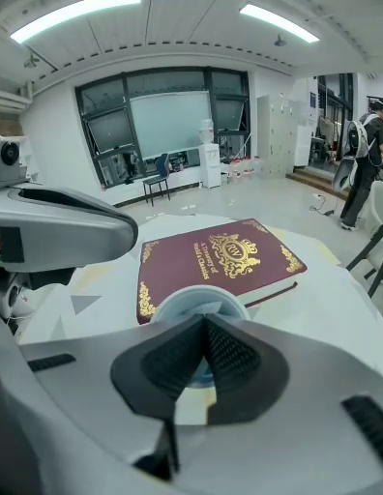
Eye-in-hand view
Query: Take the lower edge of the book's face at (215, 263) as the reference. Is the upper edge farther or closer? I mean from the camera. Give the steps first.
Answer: Normal (right, down, forward): x=-0.15, y=-0.75, z=-0.64
Result: farther
